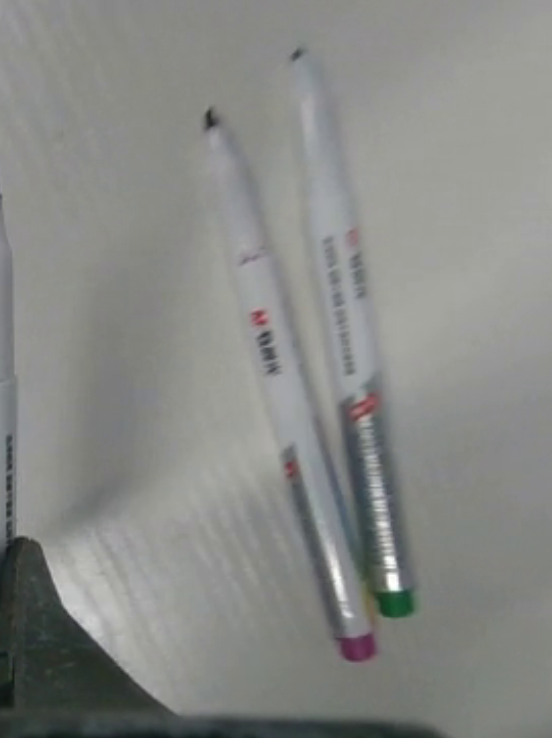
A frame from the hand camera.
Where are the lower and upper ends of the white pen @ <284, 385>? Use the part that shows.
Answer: <356, 661> and <210, 108>
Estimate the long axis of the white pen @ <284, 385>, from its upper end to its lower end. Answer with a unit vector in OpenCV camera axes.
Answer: (0.26, 0.95, 0.17)
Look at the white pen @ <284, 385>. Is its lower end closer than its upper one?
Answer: No
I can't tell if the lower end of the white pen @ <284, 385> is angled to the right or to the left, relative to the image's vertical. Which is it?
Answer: Right
